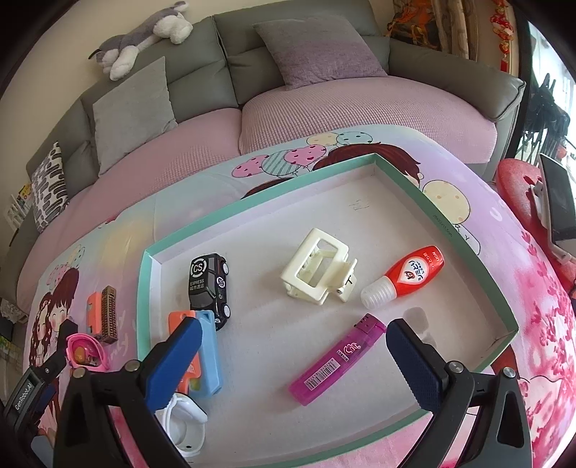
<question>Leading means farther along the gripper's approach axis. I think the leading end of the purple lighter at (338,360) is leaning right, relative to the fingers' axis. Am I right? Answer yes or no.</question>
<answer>yes</answer>
